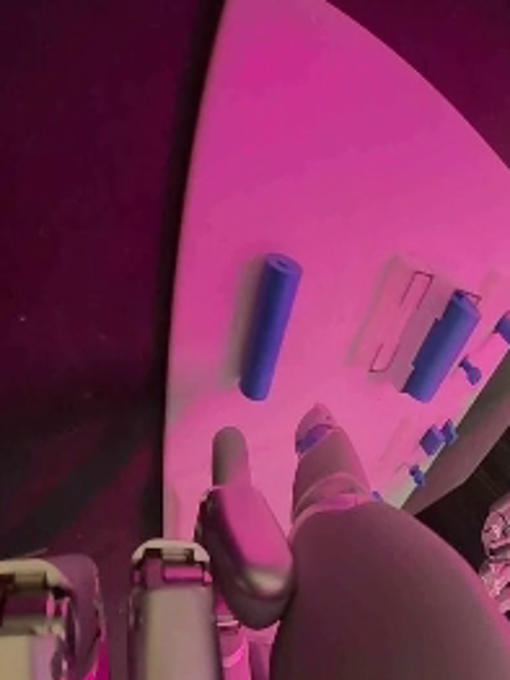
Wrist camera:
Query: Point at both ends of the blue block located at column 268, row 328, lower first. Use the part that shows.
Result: column 252, row 399 and column 284, row 256
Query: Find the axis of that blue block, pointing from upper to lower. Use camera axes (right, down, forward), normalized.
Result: (-0.20, 0.82, 0.54)
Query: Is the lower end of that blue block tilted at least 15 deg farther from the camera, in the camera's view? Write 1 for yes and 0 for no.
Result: 1
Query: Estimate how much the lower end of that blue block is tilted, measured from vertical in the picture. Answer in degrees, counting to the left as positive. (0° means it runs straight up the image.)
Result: 13
